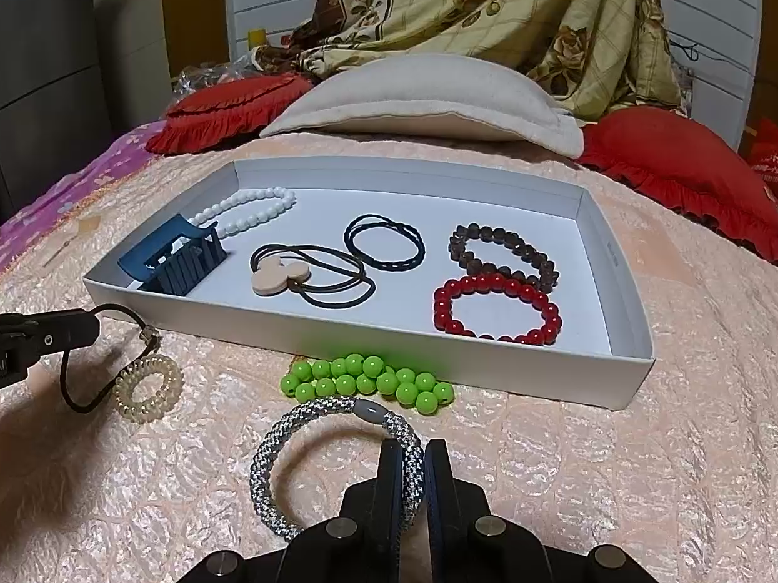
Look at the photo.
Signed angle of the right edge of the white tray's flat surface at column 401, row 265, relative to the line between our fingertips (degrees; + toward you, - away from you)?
0
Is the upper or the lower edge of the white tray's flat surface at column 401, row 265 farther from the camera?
Upper
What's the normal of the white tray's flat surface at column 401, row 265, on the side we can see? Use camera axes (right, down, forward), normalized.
[-0.02, -0.79, -0.61]
